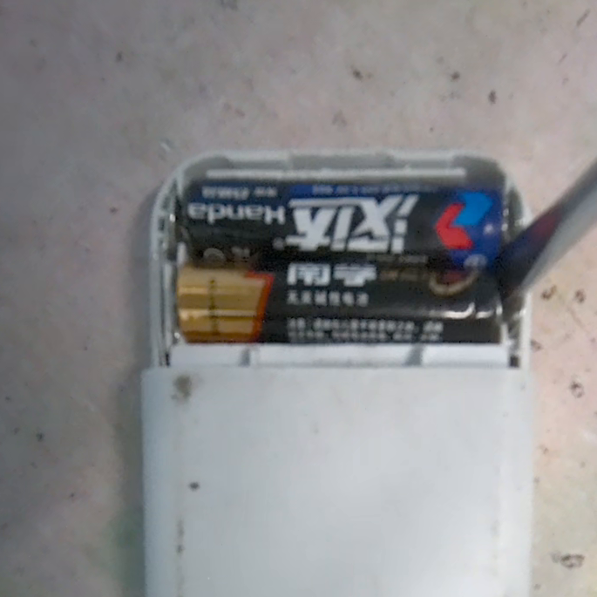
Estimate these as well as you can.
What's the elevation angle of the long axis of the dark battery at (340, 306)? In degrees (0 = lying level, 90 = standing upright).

0 degrees

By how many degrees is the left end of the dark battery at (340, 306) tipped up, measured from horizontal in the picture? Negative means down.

0

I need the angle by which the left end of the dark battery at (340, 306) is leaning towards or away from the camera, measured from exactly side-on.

away from the camera by 1 degree

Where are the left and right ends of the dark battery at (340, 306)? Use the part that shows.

(176, 305) and (504, 307)

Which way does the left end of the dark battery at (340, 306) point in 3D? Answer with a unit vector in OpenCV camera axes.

x=-1.00, y=0.00, z=0.09

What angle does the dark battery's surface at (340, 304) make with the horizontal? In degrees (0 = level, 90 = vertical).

2 degrees

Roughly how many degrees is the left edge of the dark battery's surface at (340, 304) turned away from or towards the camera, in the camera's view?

away from the camera by 1 degree

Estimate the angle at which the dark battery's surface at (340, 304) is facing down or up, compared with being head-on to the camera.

up by 12 degrees

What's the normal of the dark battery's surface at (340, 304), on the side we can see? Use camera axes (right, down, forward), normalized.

x=-0.09, y=-0.22, z=-0.97

